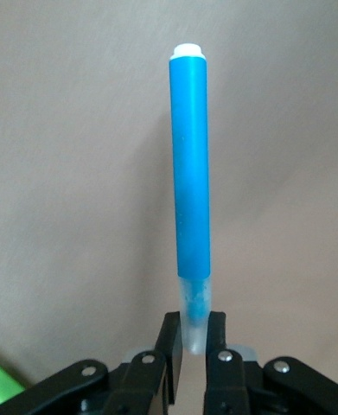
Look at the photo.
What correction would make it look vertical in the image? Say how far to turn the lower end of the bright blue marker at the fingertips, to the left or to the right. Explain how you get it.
Ends: lower x=195, y=354; upper x=189, y=43
Result: turn it 1° left
